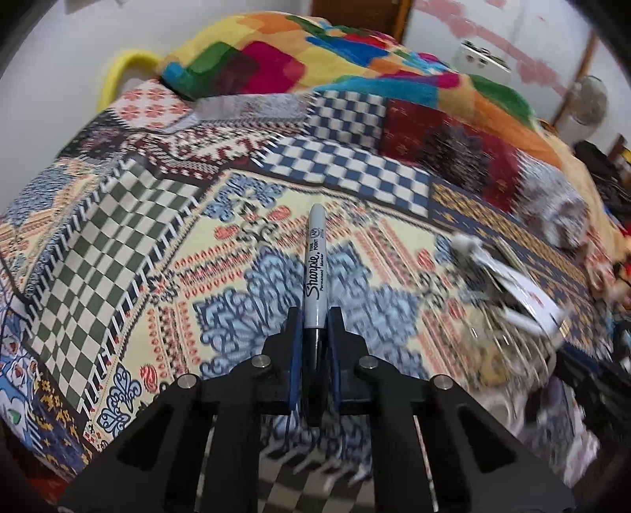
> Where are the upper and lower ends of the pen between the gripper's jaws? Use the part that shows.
<317, 203> and <312, 426>
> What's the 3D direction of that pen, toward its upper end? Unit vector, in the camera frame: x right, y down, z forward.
x=0.02, y=-0.79, z=0.61
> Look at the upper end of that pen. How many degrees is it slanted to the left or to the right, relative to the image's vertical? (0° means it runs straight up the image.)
Right by 1°
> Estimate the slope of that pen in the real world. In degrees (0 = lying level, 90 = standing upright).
7°
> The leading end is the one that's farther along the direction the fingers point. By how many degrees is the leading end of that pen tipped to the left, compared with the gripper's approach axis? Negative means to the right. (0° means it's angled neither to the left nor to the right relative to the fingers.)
-1
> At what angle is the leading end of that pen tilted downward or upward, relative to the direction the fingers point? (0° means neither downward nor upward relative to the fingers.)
Up by 36°
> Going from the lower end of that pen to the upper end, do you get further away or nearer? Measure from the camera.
Further away
